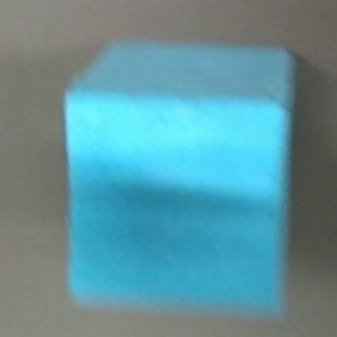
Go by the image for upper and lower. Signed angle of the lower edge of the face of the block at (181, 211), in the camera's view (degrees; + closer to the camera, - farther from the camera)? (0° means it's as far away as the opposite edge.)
-27
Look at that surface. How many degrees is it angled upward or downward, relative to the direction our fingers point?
Down by 1°
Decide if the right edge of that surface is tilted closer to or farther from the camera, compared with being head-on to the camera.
Closer
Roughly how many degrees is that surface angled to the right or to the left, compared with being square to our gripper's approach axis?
Left by 5°
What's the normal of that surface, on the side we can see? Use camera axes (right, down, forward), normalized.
[-0.16, 0.40, -0.90]
